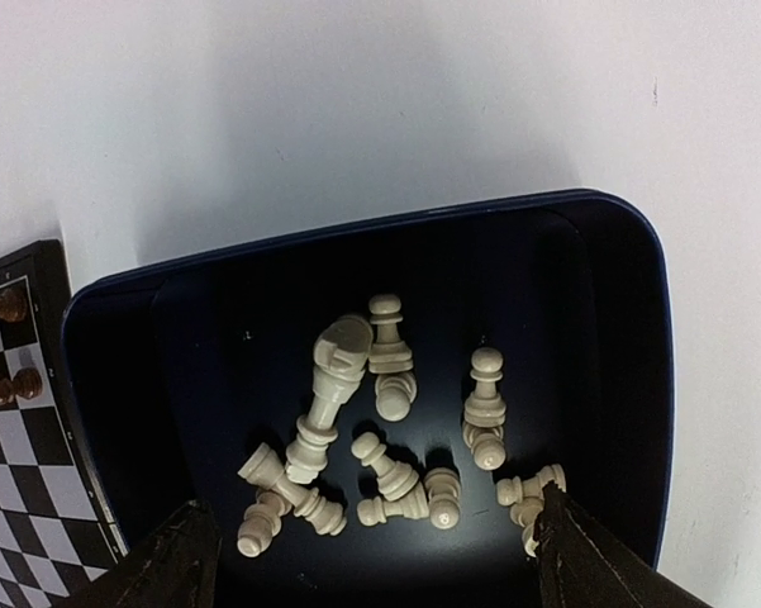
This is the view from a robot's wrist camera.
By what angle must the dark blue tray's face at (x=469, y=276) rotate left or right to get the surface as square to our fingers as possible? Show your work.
Normal (right, down, forward): [-0.08, 0.10, -0.99]
Fingers: [-0.02, -0.44, 0.90]
Result: turn it 6° right

